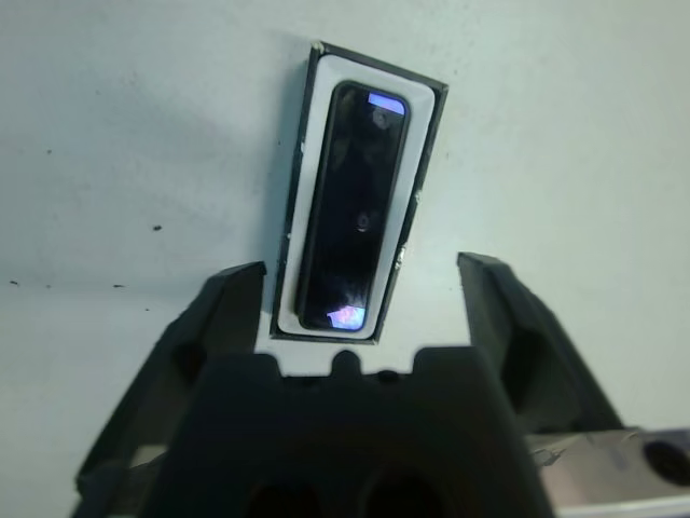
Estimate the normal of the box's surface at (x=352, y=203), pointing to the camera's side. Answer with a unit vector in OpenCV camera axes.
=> x=0.17, y=0.30, z=-0.94
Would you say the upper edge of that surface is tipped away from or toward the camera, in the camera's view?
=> toward
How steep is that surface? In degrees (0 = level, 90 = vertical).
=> 3 deg
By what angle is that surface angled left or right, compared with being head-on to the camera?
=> 11 deg right
